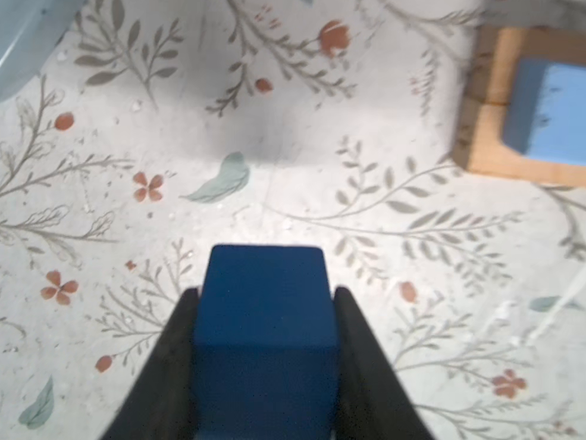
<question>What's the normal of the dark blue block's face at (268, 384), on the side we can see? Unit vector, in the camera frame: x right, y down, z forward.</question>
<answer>[0.01, 0.46, -0.89]</answer>
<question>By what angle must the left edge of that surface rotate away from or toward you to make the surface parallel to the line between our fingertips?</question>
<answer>turn it 4° toward me</answer>
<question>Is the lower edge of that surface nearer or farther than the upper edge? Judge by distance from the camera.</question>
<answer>farther</answer>
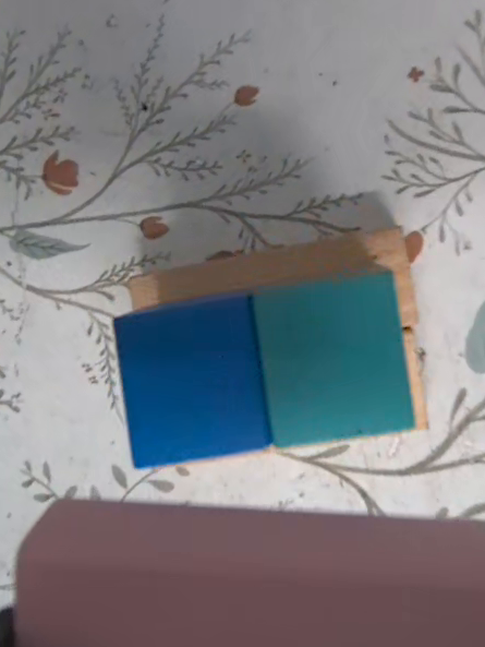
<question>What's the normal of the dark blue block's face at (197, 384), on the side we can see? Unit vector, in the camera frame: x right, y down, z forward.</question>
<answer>[-0.14, 0.10, -0.99]</answer>
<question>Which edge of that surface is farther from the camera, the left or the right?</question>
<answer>the left edge</answer>
